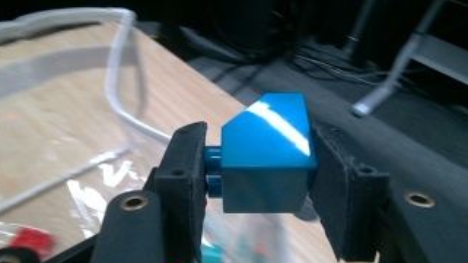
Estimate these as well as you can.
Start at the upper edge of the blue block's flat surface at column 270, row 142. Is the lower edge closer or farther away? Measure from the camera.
closer
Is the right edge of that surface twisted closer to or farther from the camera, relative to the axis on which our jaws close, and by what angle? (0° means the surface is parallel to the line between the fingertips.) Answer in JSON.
{"direction": "farther", "degrees": 1}
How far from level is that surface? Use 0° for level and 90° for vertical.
14 degrees
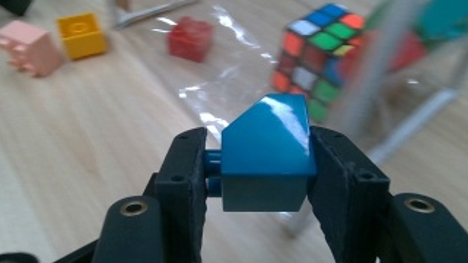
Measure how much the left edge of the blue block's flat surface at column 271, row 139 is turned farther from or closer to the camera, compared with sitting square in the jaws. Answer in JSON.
{"direction": "closer", "degrees": 1}
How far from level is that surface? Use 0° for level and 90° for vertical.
12 degrees
